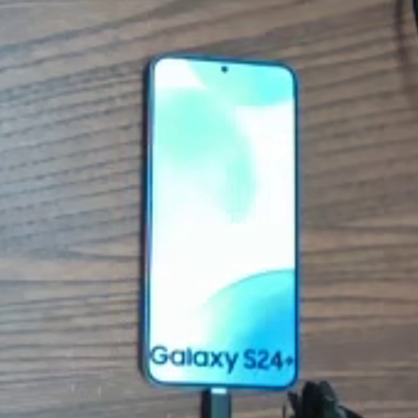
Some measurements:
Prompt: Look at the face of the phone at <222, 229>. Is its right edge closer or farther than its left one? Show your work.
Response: Normal (right, down, forward): (0.41, -0.06, -0.91)
Result: farther

